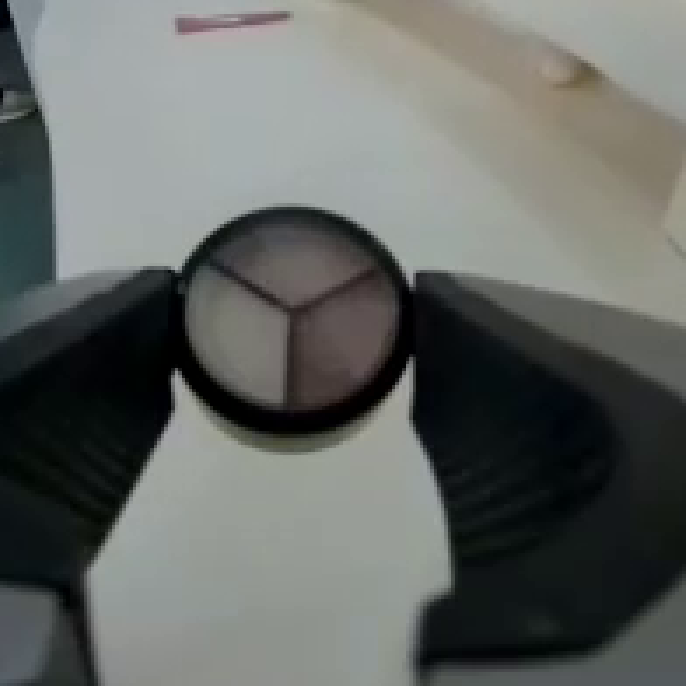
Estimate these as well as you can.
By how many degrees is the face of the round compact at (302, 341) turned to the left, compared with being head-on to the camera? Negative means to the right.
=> -10
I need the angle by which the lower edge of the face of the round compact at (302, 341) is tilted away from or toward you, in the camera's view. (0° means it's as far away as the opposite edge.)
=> toward by 5°
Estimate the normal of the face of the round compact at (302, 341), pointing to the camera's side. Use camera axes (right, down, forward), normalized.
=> x=0.23, y=-0.09, z=-0.97
